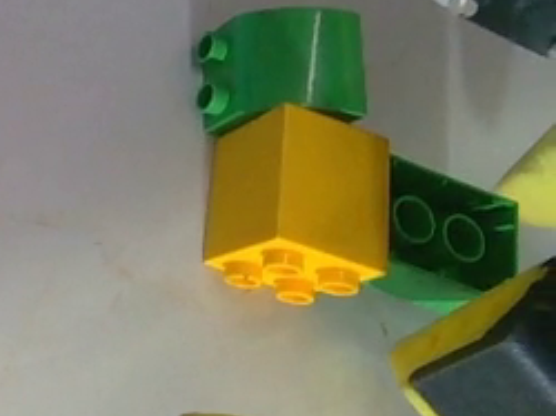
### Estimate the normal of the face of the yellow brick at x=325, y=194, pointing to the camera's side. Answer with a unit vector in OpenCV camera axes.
x=0.61, y=-0.27, z=-0.74

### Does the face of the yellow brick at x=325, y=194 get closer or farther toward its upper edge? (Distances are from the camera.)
Farther.

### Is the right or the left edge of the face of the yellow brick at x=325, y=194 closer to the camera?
The left edge.

